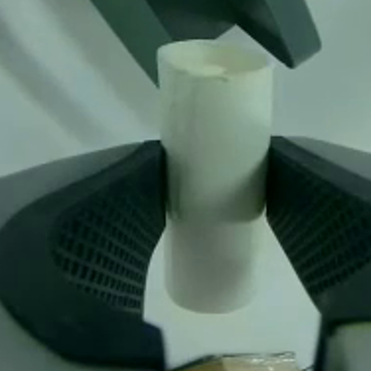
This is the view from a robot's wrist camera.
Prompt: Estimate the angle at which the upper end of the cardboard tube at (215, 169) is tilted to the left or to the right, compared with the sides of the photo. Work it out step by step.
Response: Ends: upper (218, 40); lower (210, 313)
Result: Right by 2°.

